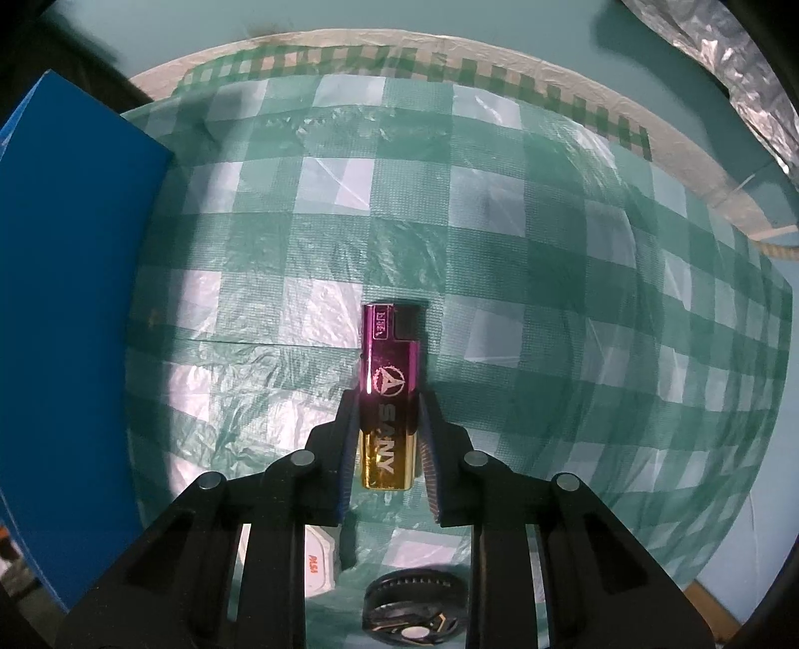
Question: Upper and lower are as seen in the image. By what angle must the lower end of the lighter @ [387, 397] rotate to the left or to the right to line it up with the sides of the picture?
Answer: turn it 1 degree left

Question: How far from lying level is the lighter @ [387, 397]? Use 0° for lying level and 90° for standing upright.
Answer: 1 degree

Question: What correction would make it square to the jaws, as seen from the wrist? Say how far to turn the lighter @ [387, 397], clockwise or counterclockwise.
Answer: turn it 1 degree CW

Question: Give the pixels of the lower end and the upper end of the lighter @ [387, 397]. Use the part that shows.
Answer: [388, 490] and [386, 304]

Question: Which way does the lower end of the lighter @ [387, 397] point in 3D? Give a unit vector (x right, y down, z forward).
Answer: [0.01, 1.00, 0.04]

